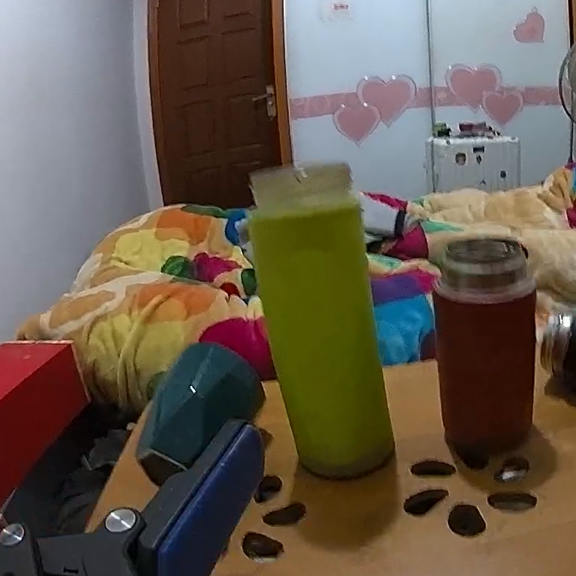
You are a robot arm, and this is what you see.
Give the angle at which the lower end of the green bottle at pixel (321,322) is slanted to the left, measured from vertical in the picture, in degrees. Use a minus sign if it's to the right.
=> -9
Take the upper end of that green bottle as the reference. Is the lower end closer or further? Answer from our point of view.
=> further
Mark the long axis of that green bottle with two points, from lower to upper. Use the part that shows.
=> (350,477) and (302,164)
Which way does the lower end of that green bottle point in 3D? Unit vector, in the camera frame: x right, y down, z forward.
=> (0.15, 0.94, 0.29)
